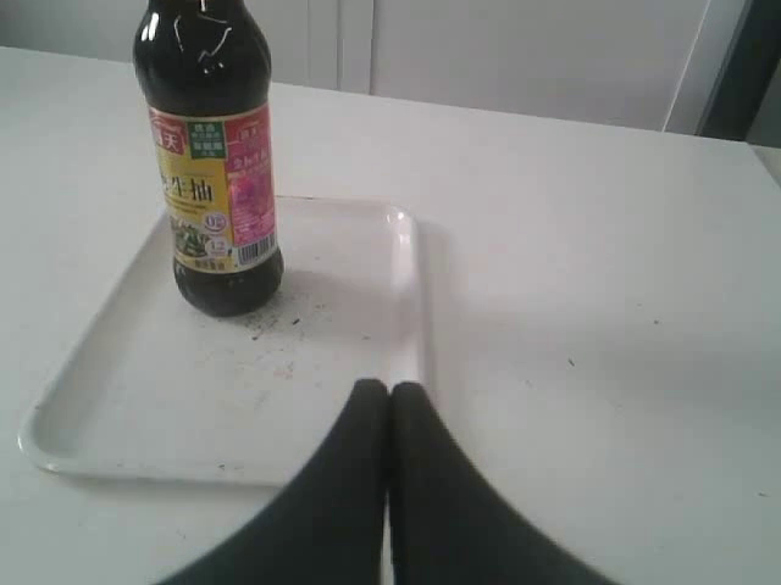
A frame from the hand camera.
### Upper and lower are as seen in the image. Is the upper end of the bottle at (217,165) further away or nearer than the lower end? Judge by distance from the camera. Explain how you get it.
Ends: upper (195,0); lower (237,314)
Axis, lower to upper (right, down, forward): x=0.05, y=-0.79, z=-0.61
Result: Nearer

